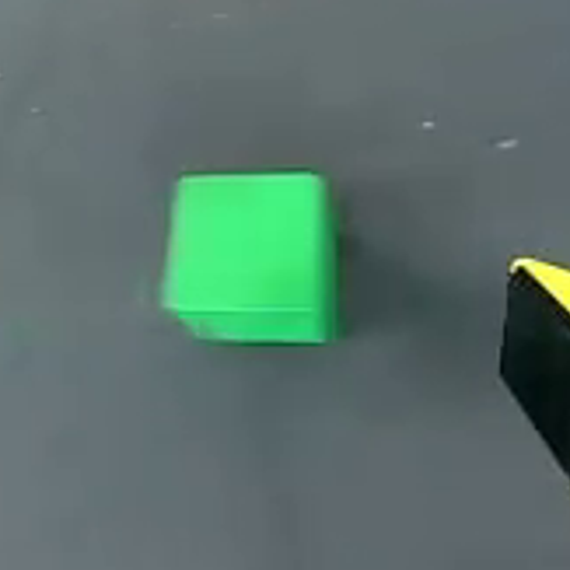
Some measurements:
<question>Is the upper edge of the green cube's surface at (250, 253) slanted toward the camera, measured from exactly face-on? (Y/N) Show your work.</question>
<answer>Normal (right, down, forward): [-0.15, -0.26, -0.95]
Result: N</answer>
